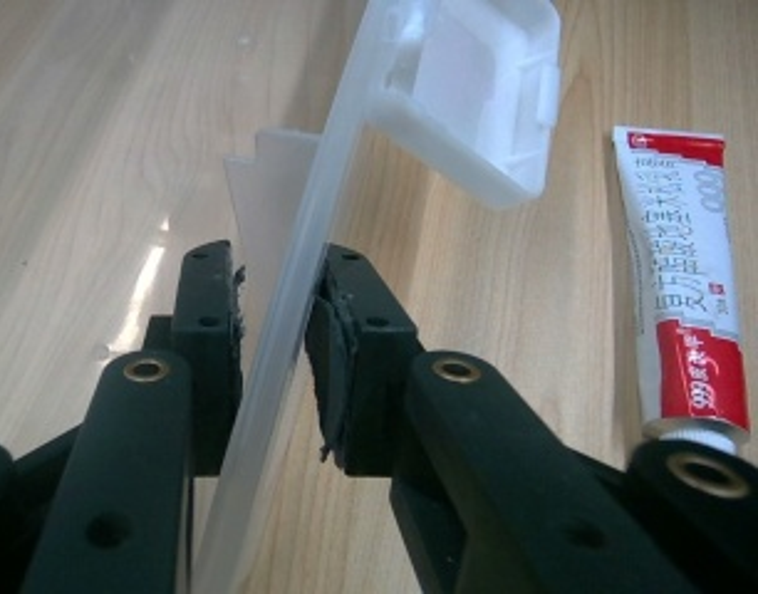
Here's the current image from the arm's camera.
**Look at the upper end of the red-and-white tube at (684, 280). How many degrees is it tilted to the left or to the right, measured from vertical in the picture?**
4 deg to the left

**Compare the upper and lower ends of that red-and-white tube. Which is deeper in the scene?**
The upper end

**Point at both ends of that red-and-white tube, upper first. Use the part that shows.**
(674, 114) and (695, 448)

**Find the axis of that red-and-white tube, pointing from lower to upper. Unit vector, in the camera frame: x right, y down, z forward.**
x=0.22, y=-0.80, z=0.56

